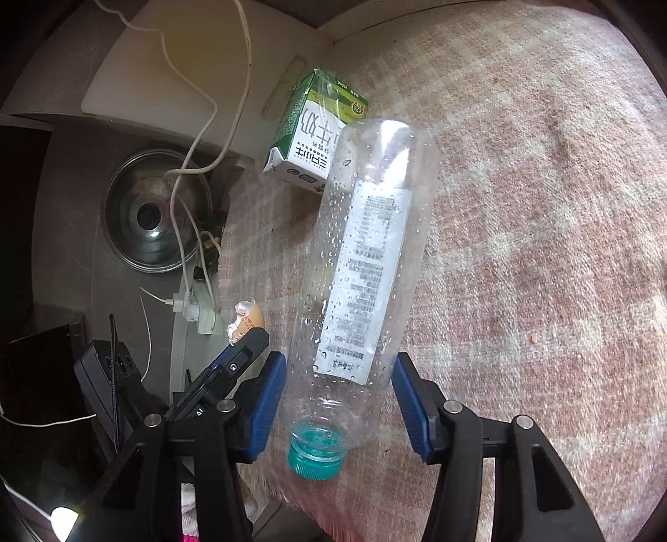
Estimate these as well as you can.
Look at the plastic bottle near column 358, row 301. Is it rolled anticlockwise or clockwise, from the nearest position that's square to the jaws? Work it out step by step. Ends: upper column 398, row 121; lower column 309, row 478
Axis, lower to upper (right, down, forward): x=0.23, y=-0.97, z=0.00
Fingers: x=0.01, y=-0.19, z=0.98
Result: clockwise
